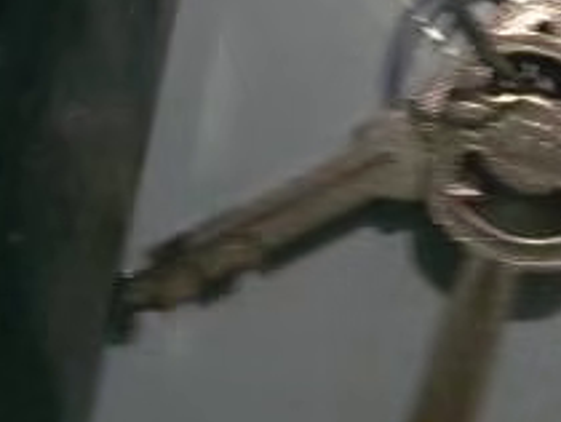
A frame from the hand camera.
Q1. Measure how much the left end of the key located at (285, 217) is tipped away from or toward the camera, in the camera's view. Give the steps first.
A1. Ends: left (122, 306); right (435, 134)
Axis, right to left (right, down, forward): (-0.89, 0.45, -0.08)
Result: 5° toward the camera.

